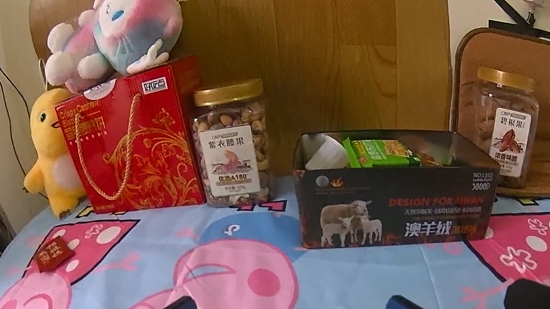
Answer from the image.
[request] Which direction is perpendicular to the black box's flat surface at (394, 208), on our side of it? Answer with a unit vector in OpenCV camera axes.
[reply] [-0.12, 0.32, -0.94]
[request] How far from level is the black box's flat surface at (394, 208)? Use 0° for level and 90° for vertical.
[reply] 86°
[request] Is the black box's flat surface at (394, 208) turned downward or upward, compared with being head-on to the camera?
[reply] downward
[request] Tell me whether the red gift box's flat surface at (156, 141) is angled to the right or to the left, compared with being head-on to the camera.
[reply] to the left
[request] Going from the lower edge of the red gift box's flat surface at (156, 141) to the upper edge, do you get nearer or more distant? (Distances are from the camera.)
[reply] nearer
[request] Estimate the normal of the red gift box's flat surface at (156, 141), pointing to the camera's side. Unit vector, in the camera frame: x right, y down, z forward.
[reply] [-0.08, 0.40, -0.91]
